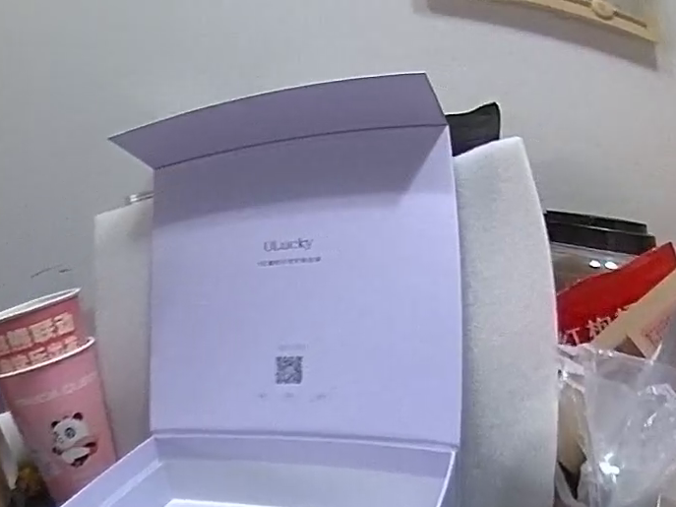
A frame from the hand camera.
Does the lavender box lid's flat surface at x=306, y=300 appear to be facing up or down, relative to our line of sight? Up.
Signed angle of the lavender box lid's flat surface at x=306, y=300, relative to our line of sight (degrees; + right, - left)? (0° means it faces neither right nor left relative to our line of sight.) -23
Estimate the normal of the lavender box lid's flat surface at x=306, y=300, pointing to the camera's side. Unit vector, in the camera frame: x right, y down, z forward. (-0.34, -0.31, -0.89)
